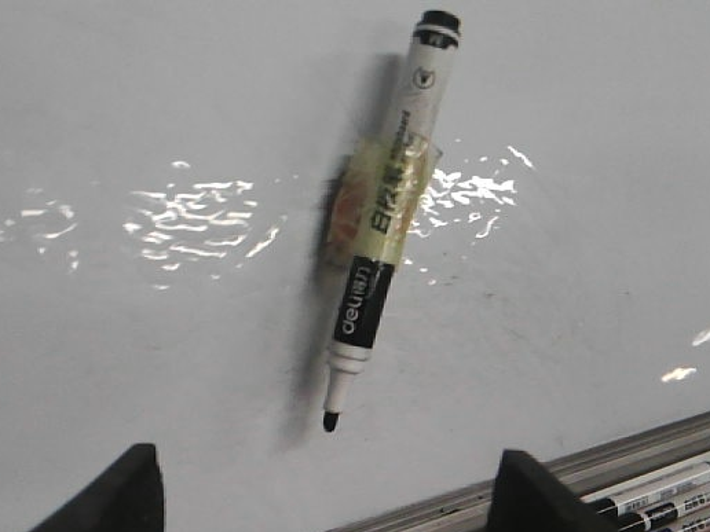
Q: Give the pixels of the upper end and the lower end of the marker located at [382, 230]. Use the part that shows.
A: [441, 11] and [328, 431]
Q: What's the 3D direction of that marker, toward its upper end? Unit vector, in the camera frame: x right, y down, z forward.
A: [0.26, -0.96, -0.06]
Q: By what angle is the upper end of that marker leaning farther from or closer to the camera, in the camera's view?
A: 0°
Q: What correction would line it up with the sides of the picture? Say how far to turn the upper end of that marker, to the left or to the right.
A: turn it to the left by 15°
